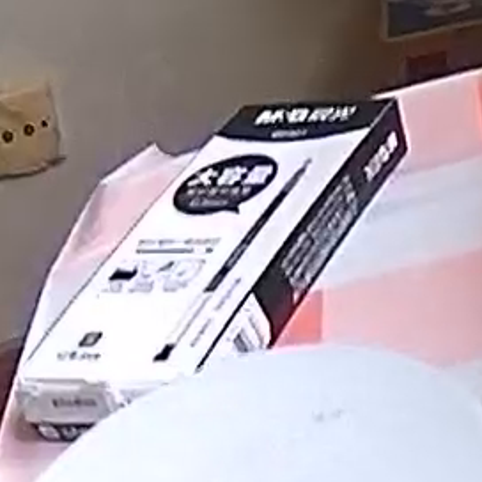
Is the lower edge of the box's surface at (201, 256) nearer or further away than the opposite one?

nearer

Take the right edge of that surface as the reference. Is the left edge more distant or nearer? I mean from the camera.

more distant

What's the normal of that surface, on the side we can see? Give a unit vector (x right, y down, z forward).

(-0.28, -0.84, -0.46)

